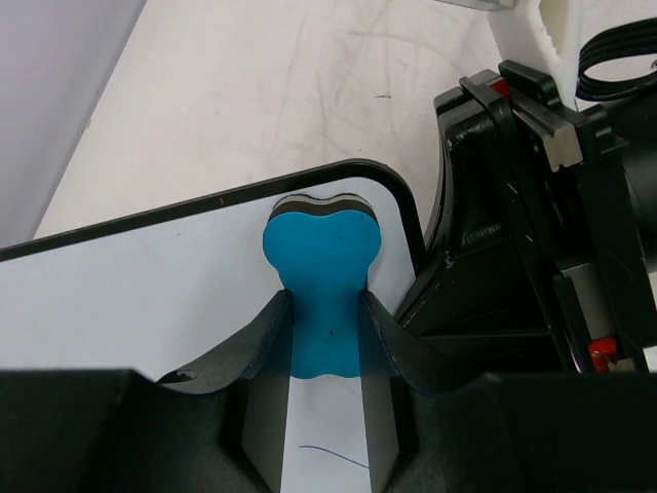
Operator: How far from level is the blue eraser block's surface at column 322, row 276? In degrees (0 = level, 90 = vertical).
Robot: 37 degrees
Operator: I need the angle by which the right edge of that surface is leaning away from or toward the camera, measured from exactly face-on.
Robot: toward the camera by 1 degree
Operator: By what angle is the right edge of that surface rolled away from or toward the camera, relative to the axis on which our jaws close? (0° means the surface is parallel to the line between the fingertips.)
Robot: 0 degrees
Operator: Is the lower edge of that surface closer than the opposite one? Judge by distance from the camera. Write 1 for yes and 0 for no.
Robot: 0
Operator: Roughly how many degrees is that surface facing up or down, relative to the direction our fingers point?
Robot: up by 28 degrees
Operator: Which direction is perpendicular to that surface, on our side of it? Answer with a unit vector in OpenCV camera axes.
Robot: (-0.01, 0.38, -0.93)
